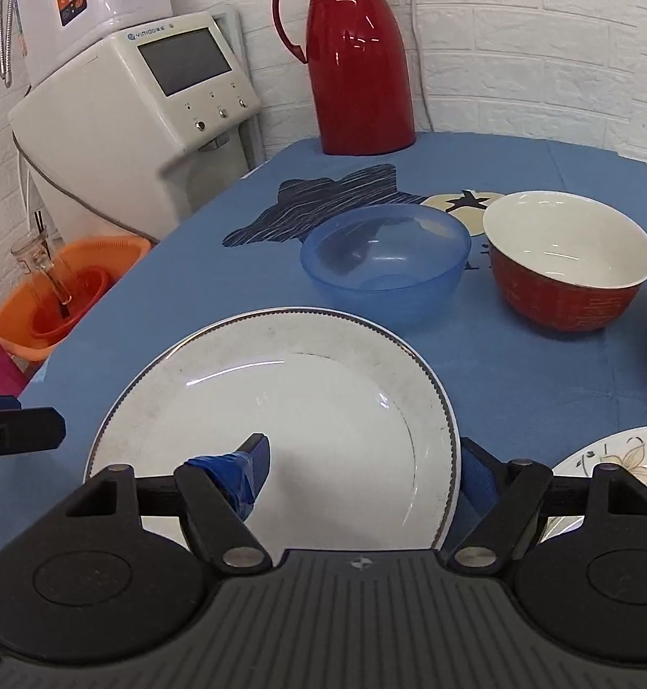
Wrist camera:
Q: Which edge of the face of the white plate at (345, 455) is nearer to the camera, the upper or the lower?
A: the lower edge
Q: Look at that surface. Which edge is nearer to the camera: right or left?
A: the right edge
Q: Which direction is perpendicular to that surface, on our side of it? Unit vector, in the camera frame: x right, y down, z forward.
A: x=-0.28, y=-0.64, z=-0.71
